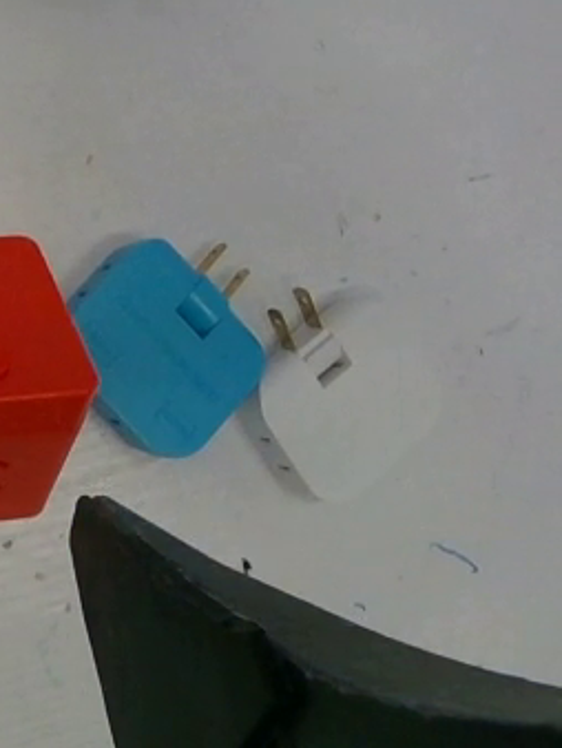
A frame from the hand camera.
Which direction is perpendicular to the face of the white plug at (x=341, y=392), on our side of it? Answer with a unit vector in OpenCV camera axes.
[0.65, -0.09, -0.75]
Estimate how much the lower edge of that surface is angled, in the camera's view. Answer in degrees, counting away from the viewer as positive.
-6
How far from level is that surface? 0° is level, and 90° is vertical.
7°.
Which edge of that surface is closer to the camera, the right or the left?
Left.
